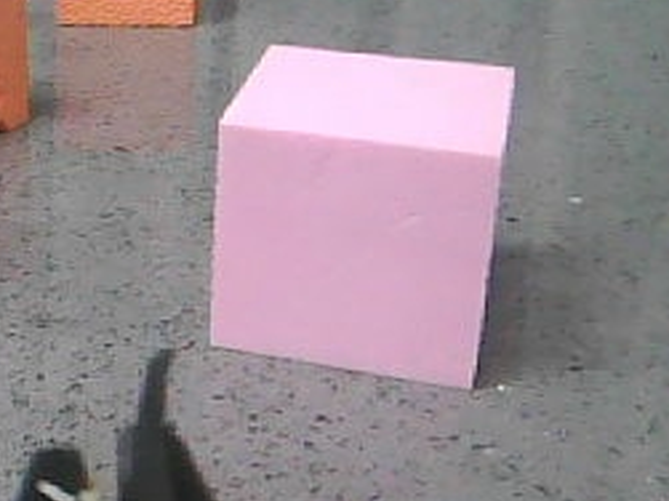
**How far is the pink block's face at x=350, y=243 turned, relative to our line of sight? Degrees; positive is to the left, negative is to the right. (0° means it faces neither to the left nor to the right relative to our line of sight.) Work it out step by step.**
Normal (right, down, forward): (-0.19, 0.44, -0.88)
Result: 11

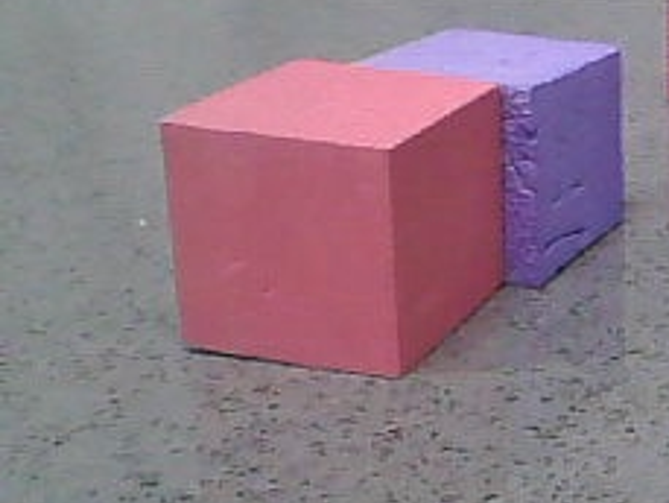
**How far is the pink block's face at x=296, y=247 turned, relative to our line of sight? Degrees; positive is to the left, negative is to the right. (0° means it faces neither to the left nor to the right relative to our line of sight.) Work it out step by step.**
Normal (right, down, forward): (-0.52, 0.37, -0.77)
Result: 35

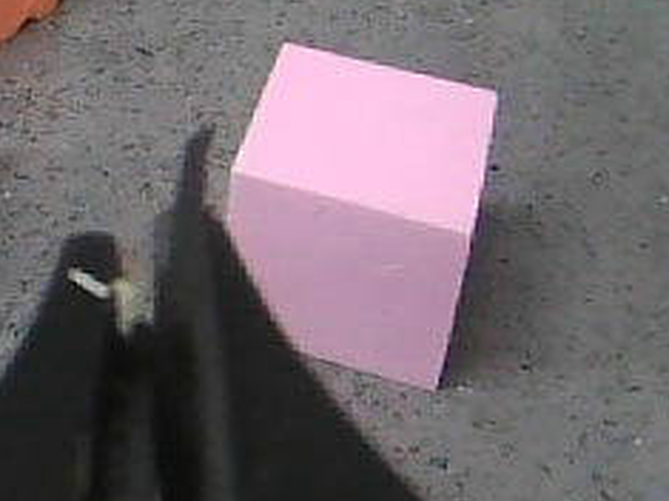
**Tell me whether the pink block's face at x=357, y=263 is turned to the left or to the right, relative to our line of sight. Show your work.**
Normal (right, down, forward): (-0.24, 0.67, -0.71)
Result: Left

